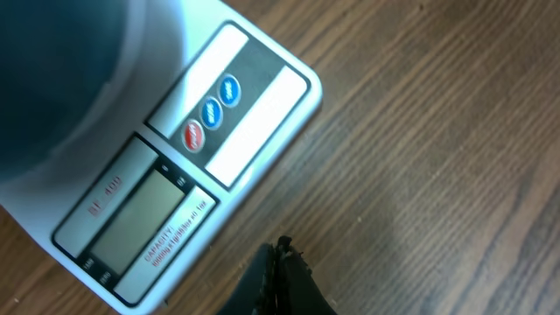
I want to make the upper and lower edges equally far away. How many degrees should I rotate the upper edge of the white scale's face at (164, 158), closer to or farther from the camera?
turn it closer to the camera by 4 deg

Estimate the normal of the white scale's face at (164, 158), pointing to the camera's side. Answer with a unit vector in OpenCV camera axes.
(-0.03, -0.07, -1.00)

